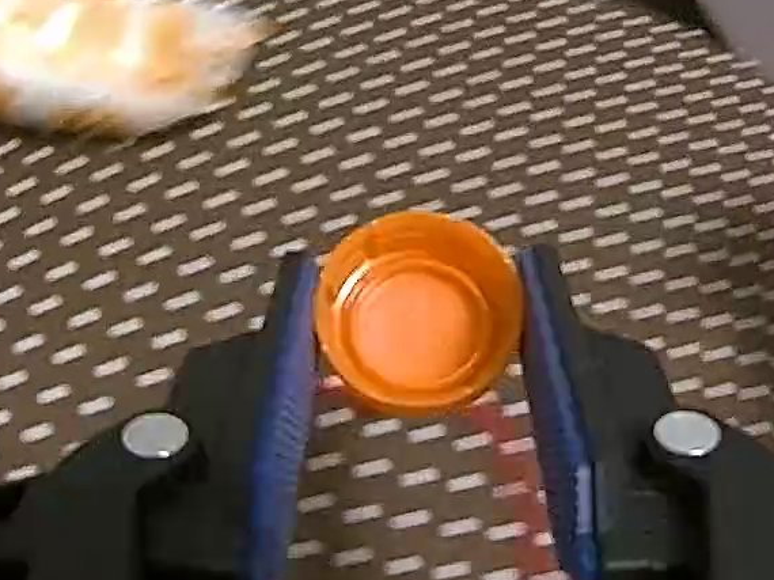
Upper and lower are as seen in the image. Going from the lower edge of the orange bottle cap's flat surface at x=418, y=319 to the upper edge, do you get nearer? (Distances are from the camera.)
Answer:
No
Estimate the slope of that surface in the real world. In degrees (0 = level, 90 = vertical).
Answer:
20 degrees
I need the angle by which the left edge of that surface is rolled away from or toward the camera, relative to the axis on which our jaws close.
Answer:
Away by 2 degrees
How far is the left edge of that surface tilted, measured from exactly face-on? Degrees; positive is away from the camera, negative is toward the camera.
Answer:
1
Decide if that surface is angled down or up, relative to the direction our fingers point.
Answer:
Up
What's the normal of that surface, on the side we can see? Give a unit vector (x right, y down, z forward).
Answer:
[-0.06, -0.21, -0.98]
